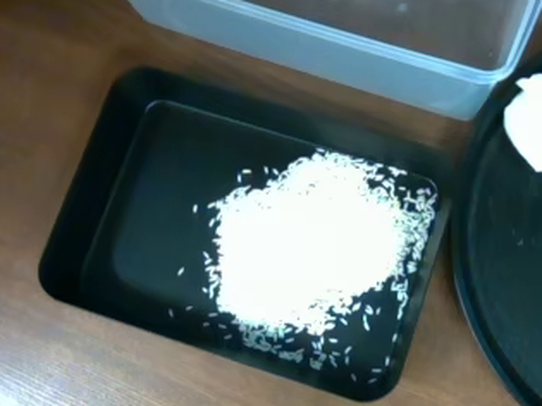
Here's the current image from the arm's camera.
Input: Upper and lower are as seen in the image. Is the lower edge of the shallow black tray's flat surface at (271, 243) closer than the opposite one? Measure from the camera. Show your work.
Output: Normal (right, down, forward): [-0.19, -0.26, -0.95]
Result: Yep.
